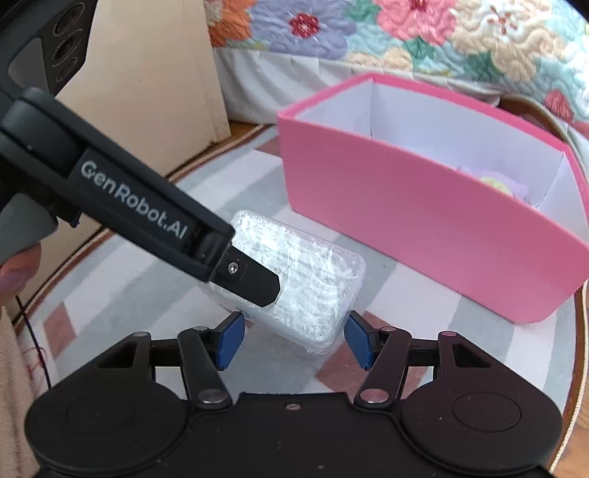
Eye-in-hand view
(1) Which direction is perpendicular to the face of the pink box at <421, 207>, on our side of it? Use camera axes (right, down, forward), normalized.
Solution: x=-0.61, y=0.63, z=-0.47
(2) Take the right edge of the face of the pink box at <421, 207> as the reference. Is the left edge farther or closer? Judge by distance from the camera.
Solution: farther
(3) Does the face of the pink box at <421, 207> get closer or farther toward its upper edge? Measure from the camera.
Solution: closer
